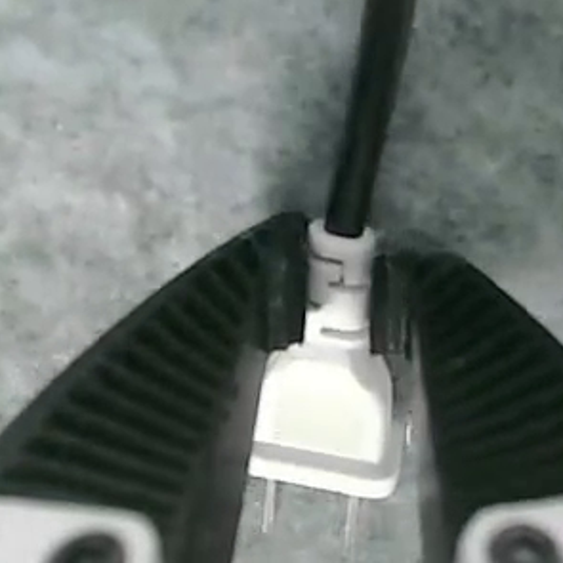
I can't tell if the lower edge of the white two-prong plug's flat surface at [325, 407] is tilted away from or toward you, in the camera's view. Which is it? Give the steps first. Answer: Normal (right, down, forward): x=-0.21, y=0.58, z=-0.79
Result: away
